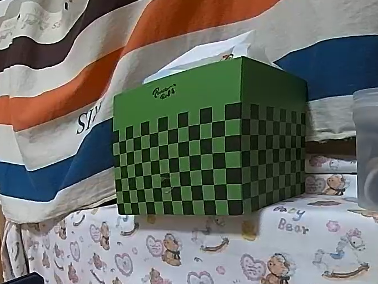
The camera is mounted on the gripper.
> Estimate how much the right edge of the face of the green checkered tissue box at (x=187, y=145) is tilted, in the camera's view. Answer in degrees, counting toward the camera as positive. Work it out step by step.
Normal (right, down, forward): (-0.66, 0.03, -0.75)
Result: 42
